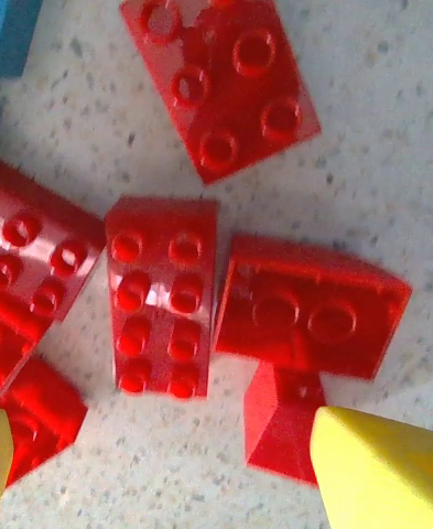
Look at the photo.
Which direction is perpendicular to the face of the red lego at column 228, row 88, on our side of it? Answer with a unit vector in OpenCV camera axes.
[-0.05, 0.44, -0.90]
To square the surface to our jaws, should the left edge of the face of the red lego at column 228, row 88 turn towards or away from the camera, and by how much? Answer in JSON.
{"turn": "towards", "degrees": 10}
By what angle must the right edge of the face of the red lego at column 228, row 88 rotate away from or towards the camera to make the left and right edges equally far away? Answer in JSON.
{"turn": "away", "degrees": 1}
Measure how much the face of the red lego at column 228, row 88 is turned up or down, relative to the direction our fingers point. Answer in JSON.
{"direction": "down", "degrees": 1}
